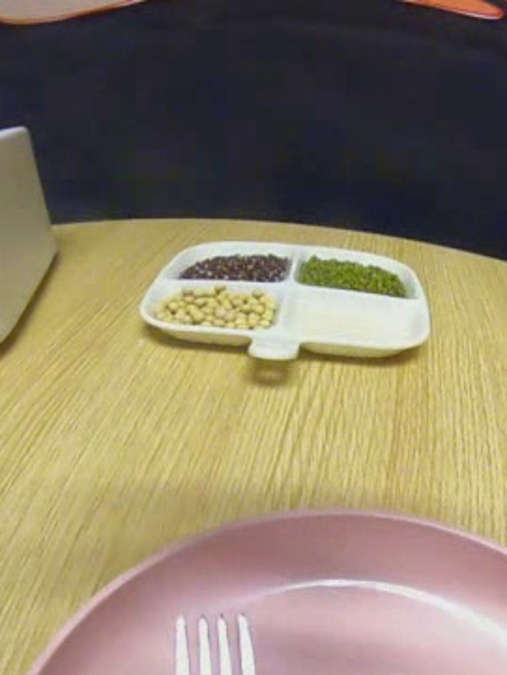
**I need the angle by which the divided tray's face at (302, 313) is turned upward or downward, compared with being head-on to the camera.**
62 deg up.

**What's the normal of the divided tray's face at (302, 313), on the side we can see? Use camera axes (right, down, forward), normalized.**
(0.02, -0.86, -0.51)

